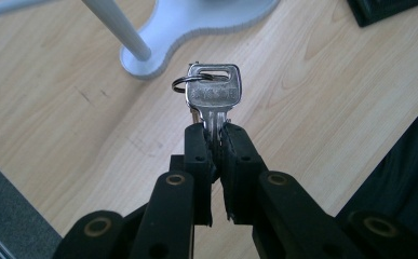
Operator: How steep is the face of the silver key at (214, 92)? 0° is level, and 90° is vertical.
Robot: 9 degrees.
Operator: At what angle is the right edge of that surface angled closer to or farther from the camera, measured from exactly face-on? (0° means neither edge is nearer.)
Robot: Farther by 6 degrees.
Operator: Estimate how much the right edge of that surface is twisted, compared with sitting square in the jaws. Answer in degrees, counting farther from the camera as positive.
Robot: 0
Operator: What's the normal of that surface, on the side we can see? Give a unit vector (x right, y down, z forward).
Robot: [0.08, -0.04, -1.00]
